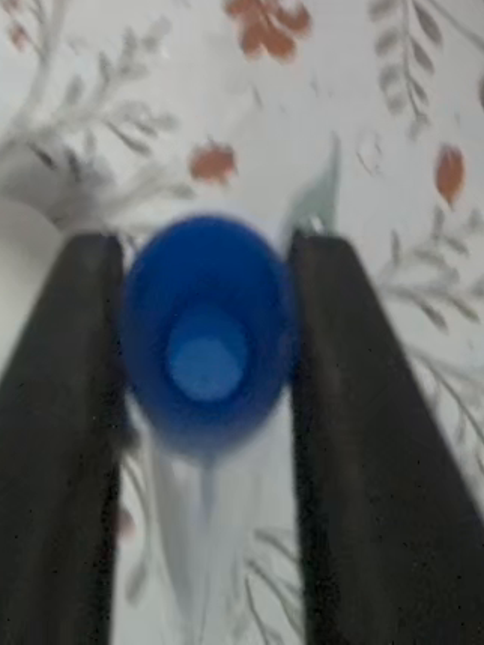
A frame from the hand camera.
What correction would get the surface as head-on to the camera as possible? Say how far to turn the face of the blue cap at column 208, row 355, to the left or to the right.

Turn it 7 deg right.

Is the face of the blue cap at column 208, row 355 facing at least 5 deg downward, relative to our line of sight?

Yes.

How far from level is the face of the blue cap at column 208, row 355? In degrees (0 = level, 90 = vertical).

17 deg.

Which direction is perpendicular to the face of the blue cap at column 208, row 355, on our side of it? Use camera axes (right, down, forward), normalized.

[-0.09, 0.21, -0.97]

